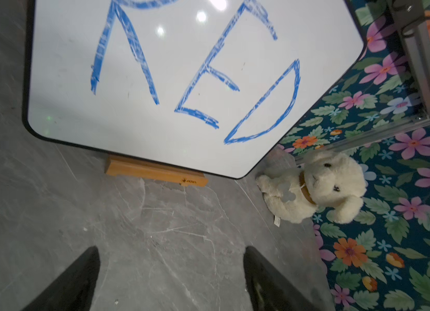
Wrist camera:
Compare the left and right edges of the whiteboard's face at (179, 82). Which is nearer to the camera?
the left edge
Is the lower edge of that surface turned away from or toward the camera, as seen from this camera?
away from the camera
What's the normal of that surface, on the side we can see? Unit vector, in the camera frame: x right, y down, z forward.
[0.44, 0.67, -0.61]
